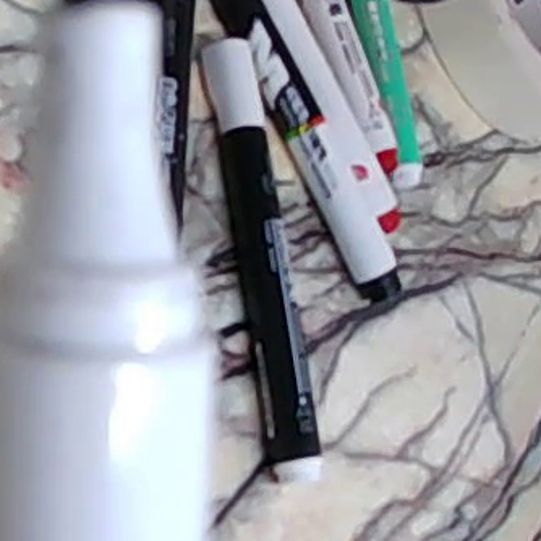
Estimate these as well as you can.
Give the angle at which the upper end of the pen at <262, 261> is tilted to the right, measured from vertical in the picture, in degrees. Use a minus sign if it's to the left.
-9

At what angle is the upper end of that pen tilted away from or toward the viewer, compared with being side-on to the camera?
13 deg away from the viewer.

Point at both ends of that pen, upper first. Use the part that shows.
<223, 40> and <295, 482>

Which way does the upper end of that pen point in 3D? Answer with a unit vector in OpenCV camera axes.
(-0.16, -0.96, 0.21)

